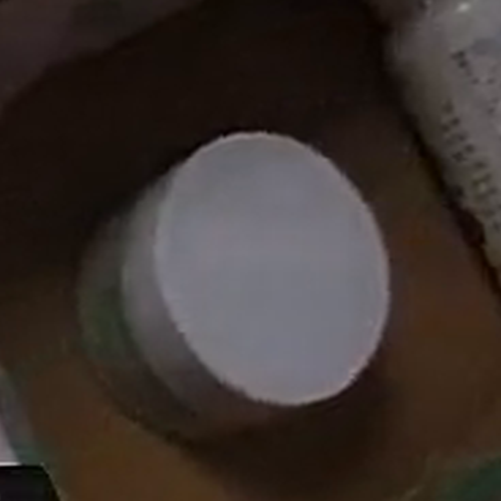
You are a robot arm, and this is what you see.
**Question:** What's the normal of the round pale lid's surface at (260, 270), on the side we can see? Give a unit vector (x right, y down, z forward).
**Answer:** (0.52, -0.28, -0.81)

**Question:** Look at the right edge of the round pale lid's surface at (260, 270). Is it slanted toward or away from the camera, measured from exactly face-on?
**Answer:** Away

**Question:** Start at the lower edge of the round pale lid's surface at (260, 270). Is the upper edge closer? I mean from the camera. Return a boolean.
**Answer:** False

